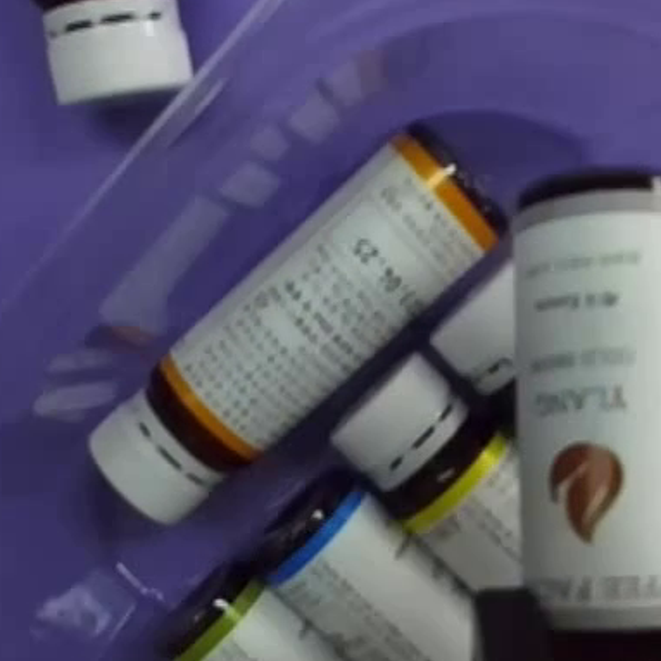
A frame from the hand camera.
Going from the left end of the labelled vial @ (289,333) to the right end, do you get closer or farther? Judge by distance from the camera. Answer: closer
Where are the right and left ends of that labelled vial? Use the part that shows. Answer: (464,170) and (118,493)
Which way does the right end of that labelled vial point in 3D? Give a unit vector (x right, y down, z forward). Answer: [0.73, -0.67, -0.16]
